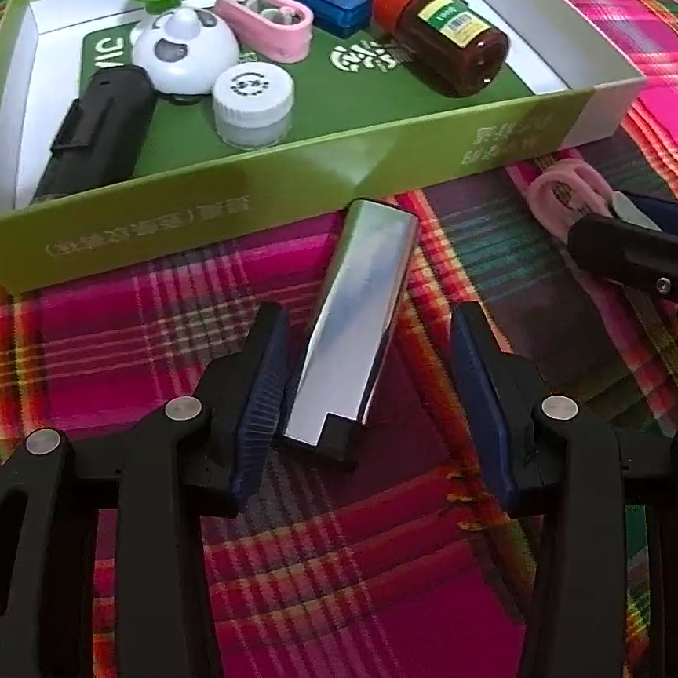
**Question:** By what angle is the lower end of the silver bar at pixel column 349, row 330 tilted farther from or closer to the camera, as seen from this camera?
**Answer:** closer by 26°

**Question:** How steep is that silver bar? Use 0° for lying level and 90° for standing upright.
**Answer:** 2°

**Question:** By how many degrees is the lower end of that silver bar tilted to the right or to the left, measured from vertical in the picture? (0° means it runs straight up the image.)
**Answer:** left by 15°

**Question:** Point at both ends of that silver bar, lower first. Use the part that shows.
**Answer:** column 315, row 456 and column 383, row 204

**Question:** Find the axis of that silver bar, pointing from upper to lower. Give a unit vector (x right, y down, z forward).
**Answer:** (-0.25, 0.89, -0.38)

